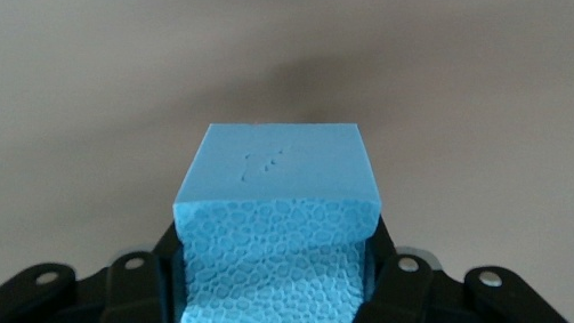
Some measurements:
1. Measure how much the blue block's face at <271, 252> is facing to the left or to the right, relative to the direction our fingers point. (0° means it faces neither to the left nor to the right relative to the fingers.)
Right by 4 degrees.
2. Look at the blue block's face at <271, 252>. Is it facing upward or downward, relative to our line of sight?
Down.
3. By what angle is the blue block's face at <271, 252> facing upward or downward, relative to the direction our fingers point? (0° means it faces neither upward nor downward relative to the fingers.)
Down by 3 degrees.
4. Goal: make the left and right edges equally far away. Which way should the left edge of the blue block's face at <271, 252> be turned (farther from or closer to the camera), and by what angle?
0 degrees.
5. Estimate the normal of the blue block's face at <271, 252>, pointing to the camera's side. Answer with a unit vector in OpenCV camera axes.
[0.03, 0.36, -0.93]
